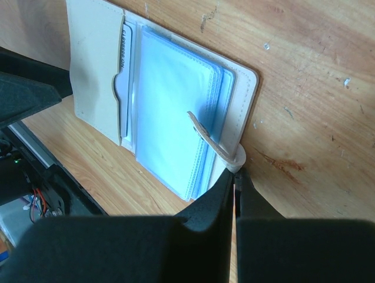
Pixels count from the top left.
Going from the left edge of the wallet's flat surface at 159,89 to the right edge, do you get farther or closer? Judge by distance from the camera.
Closer.
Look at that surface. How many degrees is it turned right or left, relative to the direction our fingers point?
36 deg left.
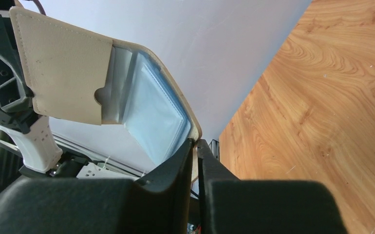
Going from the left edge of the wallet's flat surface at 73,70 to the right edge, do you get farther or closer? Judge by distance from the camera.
Closer.
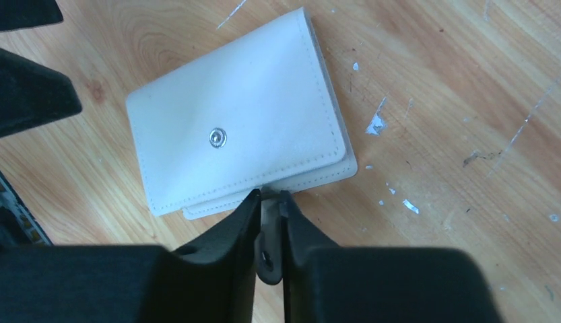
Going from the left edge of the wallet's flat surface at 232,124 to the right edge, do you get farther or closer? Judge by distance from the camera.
Closer.
